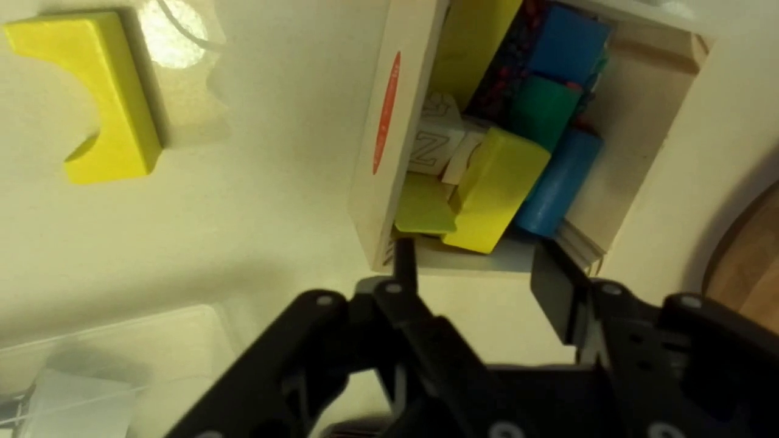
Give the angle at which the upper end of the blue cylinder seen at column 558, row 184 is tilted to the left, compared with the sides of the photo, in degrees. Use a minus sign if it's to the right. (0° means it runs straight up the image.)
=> -29
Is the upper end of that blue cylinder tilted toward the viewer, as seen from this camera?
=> Yes.
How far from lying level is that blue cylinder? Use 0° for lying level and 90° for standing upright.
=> 1°.
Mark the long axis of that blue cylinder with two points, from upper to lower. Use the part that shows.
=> column 587, row 132 and column 531, row 234
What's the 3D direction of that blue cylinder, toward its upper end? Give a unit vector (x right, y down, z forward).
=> [0.33, -0.85, -0.42]
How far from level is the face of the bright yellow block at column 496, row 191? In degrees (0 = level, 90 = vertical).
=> 5°.
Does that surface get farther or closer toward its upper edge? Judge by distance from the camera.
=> Closer.
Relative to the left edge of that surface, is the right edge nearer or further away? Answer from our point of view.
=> Further away.
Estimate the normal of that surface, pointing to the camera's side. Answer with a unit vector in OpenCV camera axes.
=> [0.17, 0.51, -0.85]
